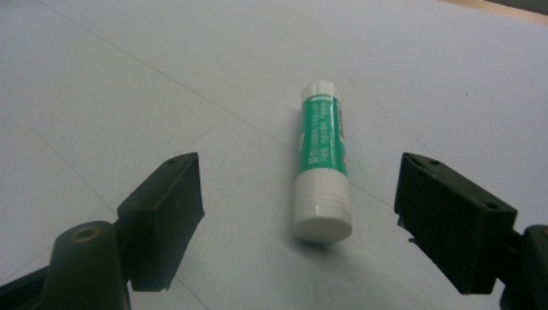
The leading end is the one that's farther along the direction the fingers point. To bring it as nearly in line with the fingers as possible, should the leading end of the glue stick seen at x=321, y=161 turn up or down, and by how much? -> turn it down by 35°
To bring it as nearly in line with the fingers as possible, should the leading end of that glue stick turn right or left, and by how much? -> turn it left by 6°
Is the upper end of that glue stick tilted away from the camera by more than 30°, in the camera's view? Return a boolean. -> true
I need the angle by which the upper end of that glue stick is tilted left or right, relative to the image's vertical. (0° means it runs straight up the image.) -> left by 1°
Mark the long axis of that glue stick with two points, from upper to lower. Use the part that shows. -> x=319, y=81 and x=322, y=242
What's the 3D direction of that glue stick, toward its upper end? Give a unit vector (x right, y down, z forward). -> (0.09, -0.78, 0.62)
